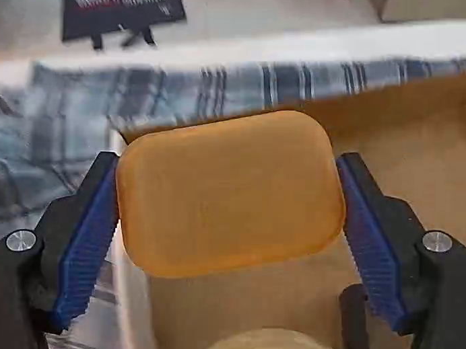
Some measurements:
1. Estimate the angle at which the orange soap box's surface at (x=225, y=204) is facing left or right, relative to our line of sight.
right by 3°
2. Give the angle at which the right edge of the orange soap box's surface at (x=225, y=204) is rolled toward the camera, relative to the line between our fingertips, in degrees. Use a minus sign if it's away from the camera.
-3
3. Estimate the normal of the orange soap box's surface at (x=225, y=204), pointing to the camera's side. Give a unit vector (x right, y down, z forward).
(0.07, -0.18, -0.98)
